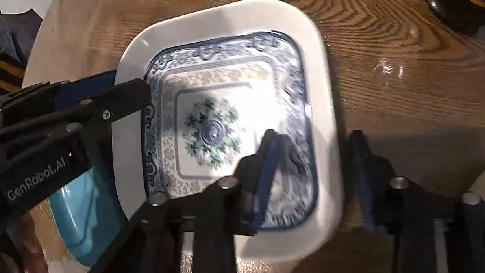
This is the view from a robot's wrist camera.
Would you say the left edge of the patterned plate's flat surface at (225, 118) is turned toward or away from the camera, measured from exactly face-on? away from the camera
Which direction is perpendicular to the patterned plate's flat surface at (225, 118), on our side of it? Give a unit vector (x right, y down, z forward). (-0.37, -0.02, -0.93)
